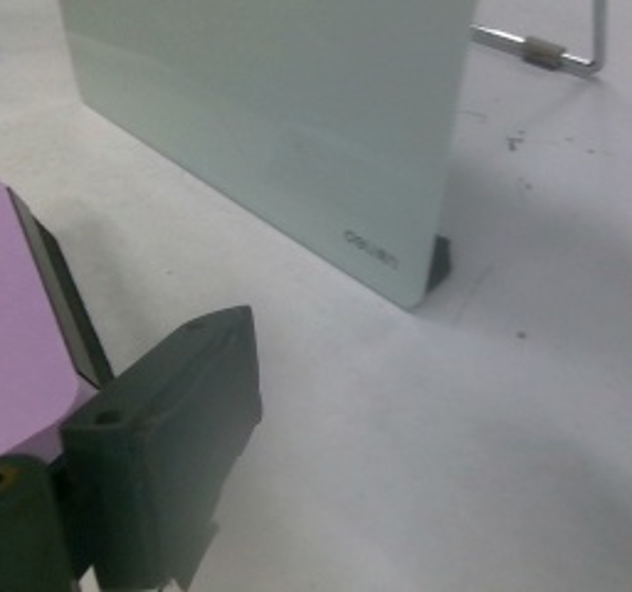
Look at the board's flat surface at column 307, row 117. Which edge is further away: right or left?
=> Left.
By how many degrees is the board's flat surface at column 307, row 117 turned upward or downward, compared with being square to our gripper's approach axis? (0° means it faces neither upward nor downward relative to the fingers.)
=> Down by 13°.
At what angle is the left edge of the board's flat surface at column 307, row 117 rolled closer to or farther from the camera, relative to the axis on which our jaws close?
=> Farther by 38°.
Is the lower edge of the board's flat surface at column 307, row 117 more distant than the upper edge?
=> Yep.
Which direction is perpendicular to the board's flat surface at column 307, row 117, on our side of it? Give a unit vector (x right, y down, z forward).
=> (-0.75, 0.39, -0.54)
